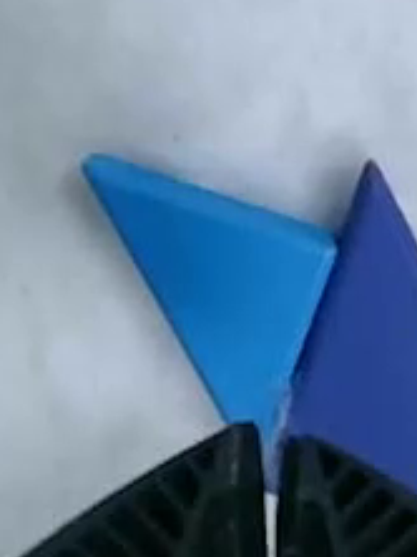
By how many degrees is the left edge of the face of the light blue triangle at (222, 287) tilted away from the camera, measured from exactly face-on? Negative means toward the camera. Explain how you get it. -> Normal (right, down, forward): [-0.15, 0.28, -0.95]
Result: 9
